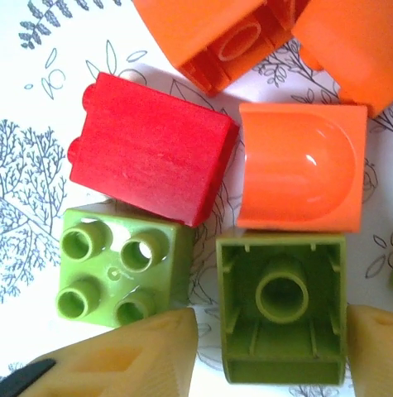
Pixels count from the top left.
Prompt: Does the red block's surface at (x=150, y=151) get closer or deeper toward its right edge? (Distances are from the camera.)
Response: closer

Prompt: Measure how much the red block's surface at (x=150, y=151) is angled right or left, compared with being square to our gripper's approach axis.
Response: 6 degrees left

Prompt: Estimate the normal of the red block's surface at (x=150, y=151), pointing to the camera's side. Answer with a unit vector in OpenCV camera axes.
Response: x=-0.30, y=0.10, z=-0.95

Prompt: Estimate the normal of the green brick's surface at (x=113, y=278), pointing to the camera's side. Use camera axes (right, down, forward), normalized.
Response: x=-0.29, y=0.10, z=-0.95

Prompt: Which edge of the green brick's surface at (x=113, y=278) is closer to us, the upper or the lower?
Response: upper

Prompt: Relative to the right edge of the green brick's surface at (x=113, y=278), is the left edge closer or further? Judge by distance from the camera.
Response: further

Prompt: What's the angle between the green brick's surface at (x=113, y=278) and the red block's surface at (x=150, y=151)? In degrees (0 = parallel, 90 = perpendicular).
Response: 0 degrees

